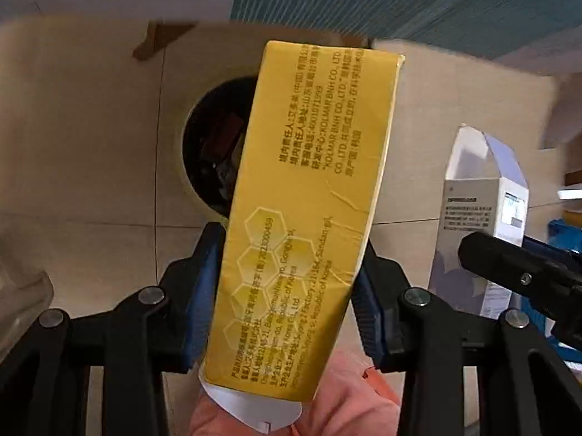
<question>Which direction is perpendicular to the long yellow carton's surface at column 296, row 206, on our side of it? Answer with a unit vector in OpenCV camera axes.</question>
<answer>(-0.16, 0.11, -0.98)</answer>
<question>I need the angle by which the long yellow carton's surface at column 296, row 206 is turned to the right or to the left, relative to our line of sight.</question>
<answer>8 deg left.</answer>
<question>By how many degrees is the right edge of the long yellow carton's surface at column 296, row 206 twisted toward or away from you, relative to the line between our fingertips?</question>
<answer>12 deg toward.</answer>
